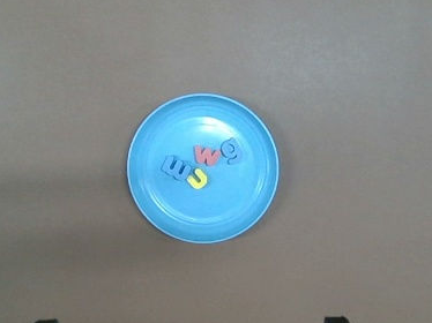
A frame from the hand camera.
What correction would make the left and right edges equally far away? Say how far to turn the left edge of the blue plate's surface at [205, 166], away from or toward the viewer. turn it toward the viewer by 4 deg
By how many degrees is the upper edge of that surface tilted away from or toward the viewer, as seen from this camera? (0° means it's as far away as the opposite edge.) toward by 7 deg
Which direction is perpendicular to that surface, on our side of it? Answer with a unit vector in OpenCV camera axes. (-0.04, 0.11, -0.99)
